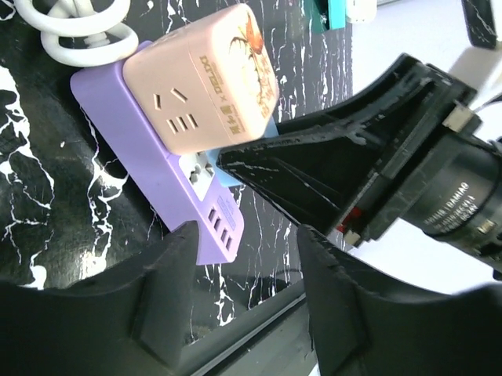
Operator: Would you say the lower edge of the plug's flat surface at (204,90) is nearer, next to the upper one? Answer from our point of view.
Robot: No.
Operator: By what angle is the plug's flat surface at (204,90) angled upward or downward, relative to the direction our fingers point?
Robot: 7° upward.
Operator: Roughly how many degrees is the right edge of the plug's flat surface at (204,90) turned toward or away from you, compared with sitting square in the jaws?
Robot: 16° toward me.
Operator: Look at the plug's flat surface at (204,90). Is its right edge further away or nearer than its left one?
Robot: Nearer.
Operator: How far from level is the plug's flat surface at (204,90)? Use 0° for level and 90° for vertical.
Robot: 84°.
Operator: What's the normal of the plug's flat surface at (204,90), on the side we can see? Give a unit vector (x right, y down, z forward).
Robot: x=-0.29, y=0.63, z=-0.72
